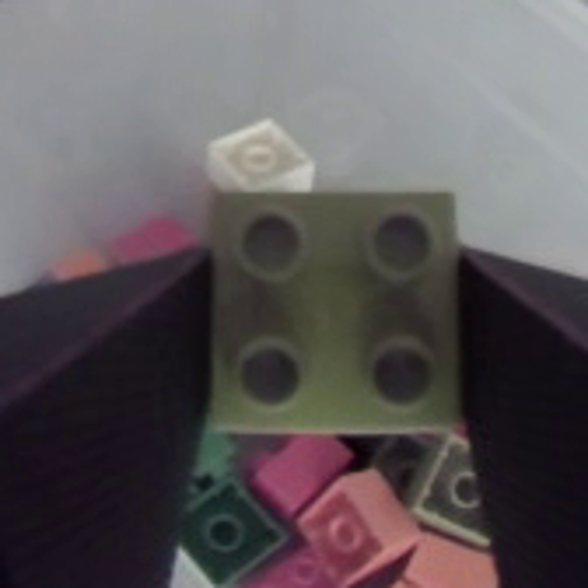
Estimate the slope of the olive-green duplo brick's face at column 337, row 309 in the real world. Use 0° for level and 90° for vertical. 36 degrees.
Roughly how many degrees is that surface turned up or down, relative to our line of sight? 8 degrees down.
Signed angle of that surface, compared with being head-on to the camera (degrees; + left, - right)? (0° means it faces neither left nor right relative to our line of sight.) 0
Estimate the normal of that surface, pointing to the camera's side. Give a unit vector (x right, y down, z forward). x=-0.06, y=0.11, z=-0.99
